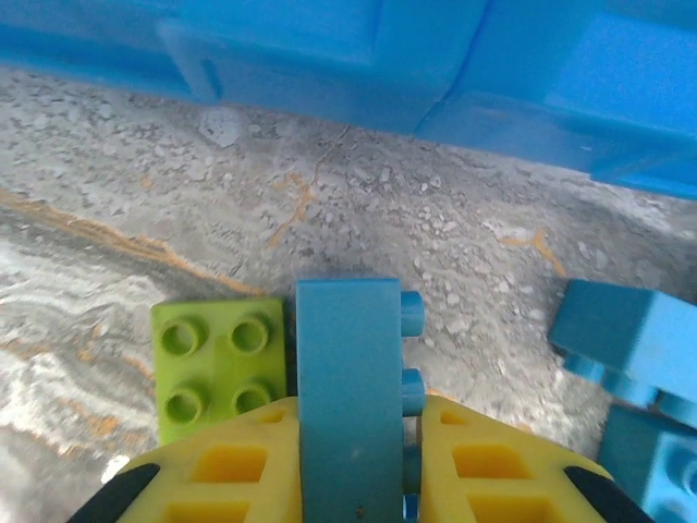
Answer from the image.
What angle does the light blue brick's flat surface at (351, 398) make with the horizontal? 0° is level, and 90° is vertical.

4 deg.

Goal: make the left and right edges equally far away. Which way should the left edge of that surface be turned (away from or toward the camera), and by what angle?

Turn it 1 deg away from the camera.

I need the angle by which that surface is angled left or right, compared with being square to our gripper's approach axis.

2 deg right.

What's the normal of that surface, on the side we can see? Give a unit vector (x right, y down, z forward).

[0.01, 0.00, -1.00]

